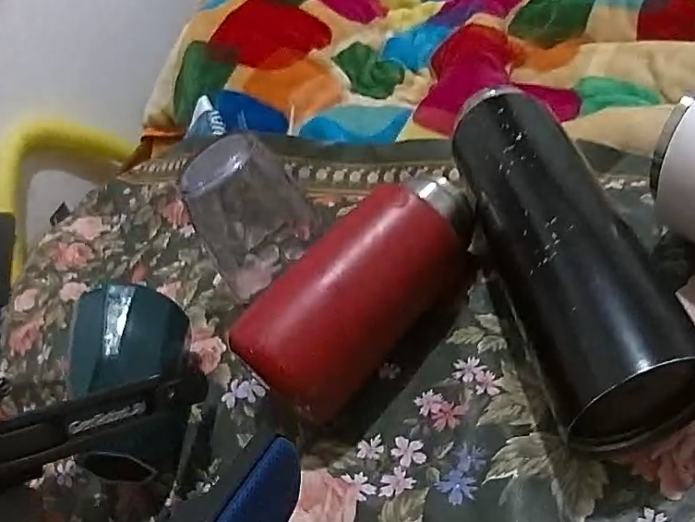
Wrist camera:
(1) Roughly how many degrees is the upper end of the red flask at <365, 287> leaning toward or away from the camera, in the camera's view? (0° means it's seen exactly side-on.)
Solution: away by 16°
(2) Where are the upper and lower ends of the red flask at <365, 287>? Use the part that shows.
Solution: <461, 187> and <273, 390>
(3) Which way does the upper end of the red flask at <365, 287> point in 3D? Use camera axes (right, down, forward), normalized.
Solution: [0.68, -0.68, 0.27]
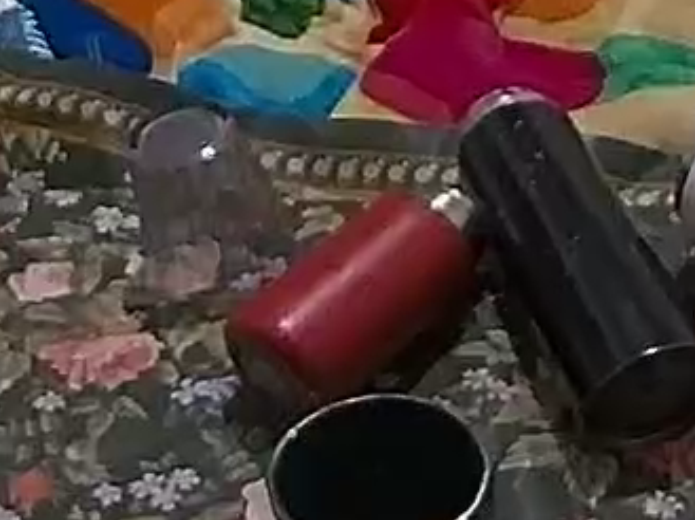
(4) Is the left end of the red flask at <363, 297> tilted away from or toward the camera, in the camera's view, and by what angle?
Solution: toward by 28°
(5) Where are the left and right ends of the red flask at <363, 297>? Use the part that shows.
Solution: <249, 385> and <474, 204>
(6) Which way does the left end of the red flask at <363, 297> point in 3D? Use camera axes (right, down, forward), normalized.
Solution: [-0.68, 0.56, -0.47]
